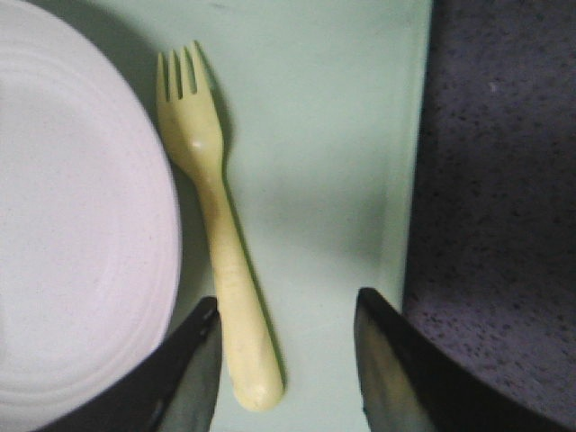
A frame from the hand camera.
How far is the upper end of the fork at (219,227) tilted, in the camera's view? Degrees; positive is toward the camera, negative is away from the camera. 4
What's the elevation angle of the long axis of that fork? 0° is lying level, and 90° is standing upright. 1 deg
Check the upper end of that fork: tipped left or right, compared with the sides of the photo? left
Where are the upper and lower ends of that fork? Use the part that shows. (171,46) and (266,409)
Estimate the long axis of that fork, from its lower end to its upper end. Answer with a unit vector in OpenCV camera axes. x=-0.24, y=-0.97, z=-0.08
